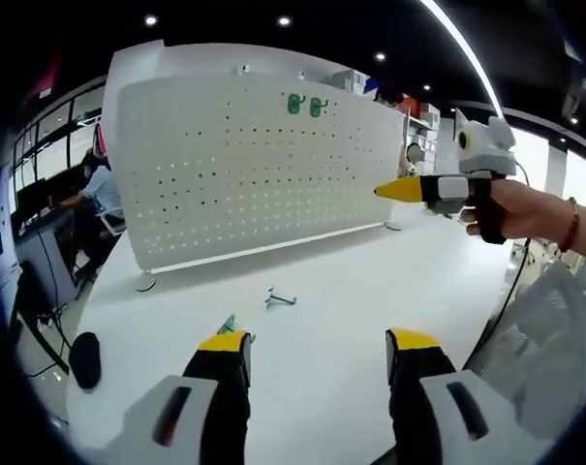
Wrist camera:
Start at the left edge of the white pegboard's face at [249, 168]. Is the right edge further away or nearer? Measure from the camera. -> Further away
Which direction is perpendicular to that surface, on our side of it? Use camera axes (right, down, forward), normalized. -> x=0.44, y=0.38, z=-0.81
